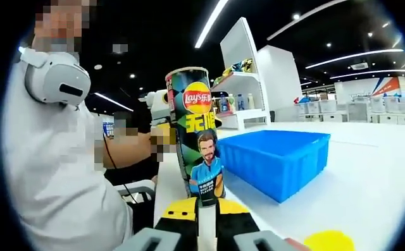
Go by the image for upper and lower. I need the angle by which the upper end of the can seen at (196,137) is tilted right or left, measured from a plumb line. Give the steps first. Ends: upper (185,67); lower (209,206)
Axis, lower to upper (right, down, forward): (-0.17, -0.99, -0.01)
Up: (-0.16, -0.99, -0.04)
Result: 0 degrees
